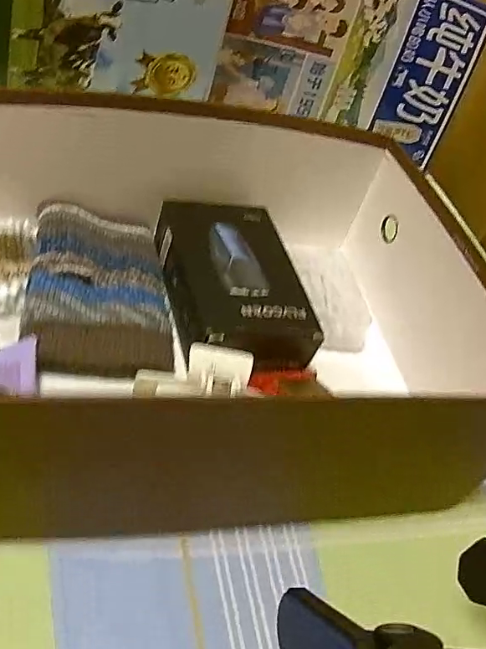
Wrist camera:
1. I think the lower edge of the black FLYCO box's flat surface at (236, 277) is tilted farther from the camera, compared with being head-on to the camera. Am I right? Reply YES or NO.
NO
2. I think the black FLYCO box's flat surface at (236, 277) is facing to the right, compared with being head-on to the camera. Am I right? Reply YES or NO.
YES
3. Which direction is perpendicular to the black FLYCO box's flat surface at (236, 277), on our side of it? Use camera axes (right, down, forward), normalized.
(0.28, -0.68, -0.68)
